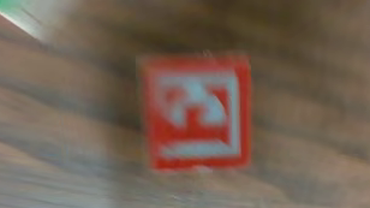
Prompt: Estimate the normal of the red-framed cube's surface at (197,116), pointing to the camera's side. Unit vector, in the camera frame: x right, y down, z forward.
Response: (0.05, -0.05, -1.00)

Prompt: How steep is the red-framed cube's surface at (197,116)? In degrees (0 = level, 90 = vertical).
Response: 0°

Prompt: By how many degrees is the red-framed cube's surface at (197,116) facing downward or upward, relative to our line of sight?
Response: 1° upward

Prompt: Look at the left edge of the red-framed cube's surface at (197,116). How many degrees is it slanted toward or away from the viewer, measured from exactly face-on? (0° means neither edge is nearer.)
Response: 4° toward the viewer

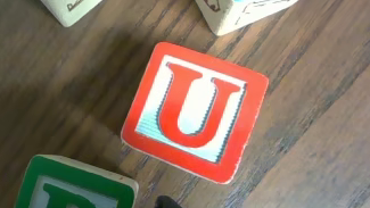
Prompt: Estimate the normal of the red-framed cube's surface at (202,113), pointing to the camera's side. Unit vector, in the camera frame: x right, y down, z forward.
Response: (0.09, -0.14, -0.99)

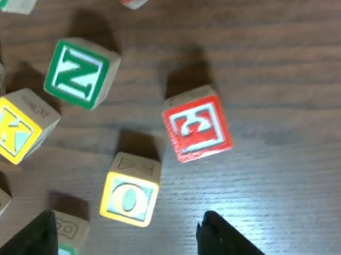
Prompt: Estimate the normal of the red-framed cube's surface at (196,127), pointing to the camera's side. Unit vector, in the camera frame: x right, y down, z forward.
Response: (-0.03, 0.27, -0.96)

